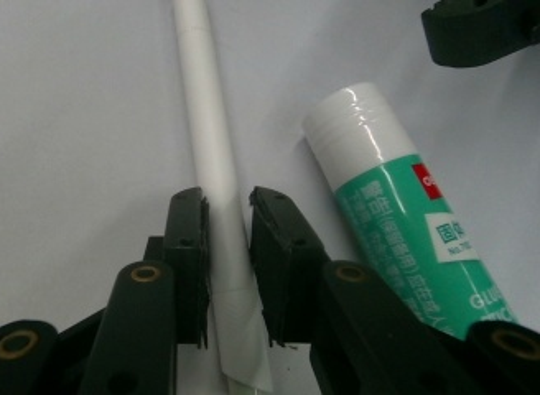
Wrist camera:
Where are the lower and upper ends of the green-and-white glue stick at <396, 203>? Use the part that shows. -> <475, 333> and <329, 95>
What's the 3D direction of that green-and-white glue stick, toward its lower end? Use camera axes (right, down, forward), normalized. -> x=0.42, y=0.87, z=-0.25
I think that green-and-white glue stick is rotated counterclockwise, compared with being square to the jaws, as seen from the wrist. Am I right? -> yes
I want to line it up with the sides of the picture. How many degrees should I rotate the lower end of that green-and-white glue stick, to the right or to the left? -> turn it left by 32 deg
